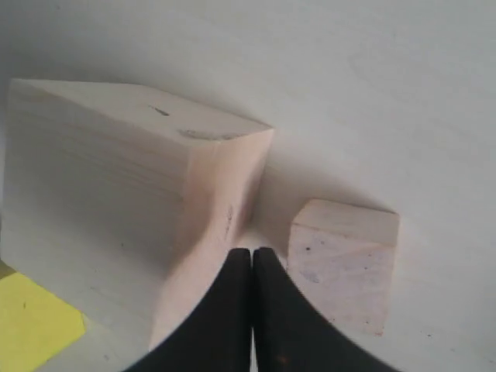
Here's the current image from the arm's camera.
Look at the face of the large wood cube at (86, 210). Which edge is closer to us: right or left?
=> The right edge
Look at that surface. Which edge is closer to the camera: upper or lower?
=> The upper edge
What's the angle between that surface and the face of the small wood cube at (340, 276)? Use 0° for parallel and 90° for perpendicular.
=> 2 degrees
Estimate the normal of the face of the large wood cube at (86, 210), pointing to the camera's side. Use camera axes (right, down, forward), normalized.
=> x=-0.39, y=0.21, z=-0.89
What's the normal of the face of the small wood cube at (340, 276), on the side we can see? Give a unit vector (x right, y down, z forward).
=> x=-0.36, y=0.20, z=-0.91
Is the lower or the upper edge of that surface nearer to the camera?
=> The upper edge
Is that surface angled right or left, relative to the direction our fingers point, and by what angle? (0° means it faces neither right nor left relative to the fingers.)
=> 22 degrees left
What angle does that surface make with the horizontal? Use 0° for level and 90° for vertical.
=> 2 degrees
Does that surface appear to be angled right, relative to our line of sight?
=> No
